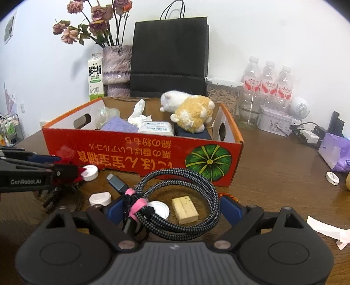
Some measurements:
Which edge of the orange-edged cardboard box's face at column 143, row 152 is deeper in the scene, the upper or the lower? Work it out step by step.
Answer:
Normal (right, down, forward): x=-0.14, y=0.48, z=-0.86
Result: The lower edge.
